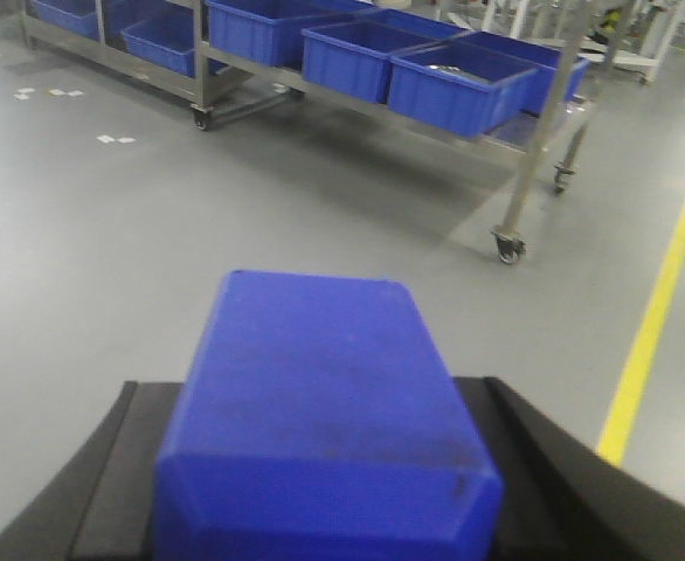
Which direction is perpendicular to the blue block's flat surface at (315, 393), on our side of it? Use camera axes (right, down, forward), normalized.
[0.08, -0.90, -0.42]

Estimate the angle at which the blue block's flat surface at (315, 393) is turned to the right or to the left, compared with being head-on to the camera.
6° to the right

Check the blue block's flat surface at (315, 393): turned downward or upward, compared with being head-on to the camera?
Upward

